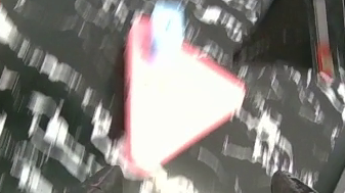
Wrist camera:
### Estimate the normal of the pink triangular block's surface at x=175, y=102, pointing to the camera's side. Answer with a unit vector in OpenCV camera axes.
(0.23, -0.39, -0.89)

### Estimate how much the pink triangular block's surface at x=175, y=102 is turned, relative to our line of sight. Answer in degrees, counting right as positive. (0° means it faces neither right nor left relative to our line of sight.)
15

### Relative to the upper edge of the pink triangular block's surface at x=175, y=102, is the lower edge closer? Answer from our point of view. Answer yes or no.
yes

